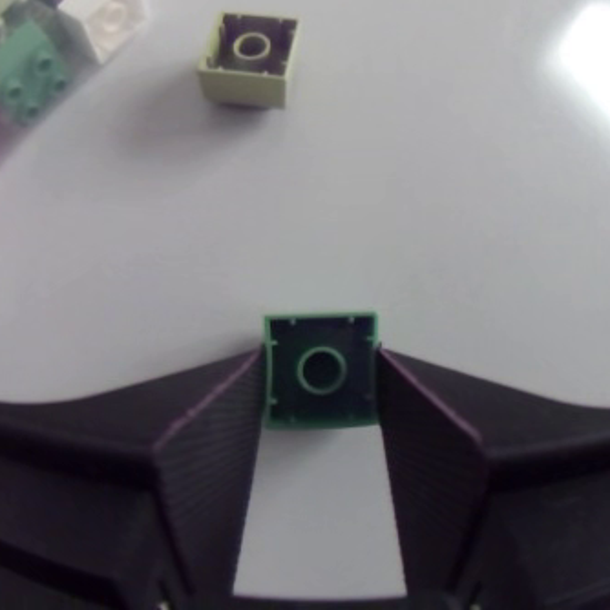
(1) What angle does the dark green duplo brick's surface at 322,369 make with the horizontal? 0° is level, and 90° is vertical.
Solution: 5°
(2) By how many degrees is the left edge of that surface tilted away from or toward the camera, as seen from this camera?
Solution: 0°
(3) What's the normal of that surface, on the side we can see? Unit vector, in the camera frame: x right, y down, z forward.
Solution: x=-0.03, y=-0.06, z=-1.00
